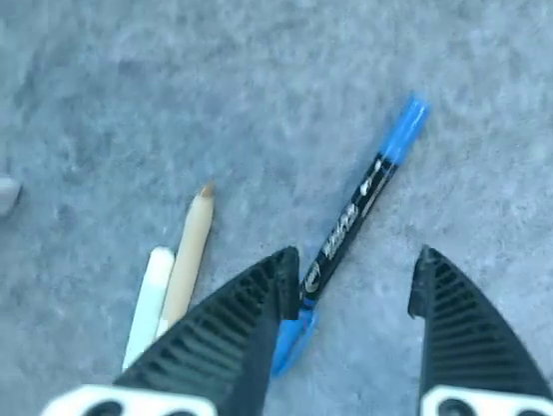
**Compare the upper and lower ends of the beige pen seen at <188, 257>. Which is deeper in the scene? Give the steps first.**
Ends: lower <166, 339>; upper <209, 182>
Axis, upper to lower (right, down, forward): x=-0.28, y=0.90, z=0.35
Result: Lower.

